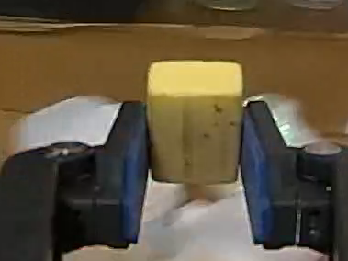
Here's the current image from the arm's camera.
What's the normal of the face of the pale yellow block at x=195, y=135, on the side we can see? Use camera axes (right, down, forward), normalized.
[0.00, 0.48, -0.88]
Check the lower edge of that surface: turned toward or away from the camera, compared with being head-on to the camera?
away
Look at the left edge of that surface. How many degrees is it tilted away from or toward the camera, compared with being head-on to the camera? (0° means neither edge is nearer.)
2° toward
